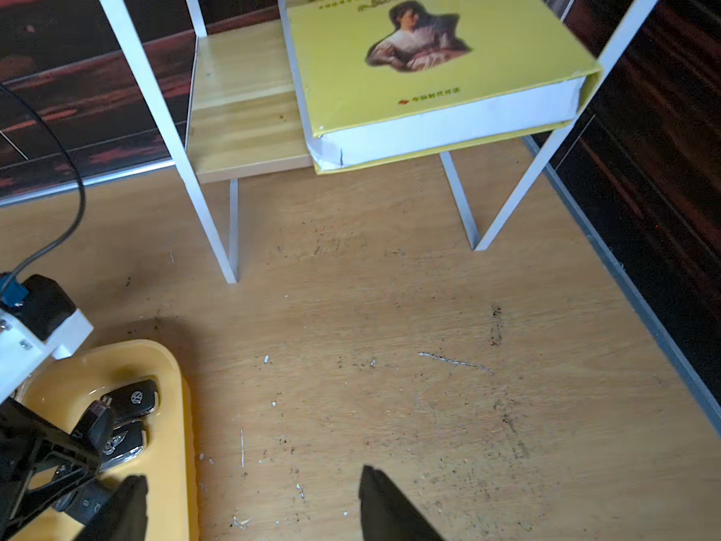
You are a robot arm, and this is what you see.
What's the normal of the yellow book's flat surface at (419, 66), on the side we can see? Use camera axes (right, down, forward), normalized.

[0.09, -0.51, -0.86]

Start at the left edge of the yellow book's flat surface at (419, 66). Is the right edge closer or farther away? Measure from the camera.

farther away

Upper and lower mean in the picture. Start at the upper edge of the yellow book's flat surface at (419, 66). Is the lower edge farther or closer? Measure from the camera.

closer

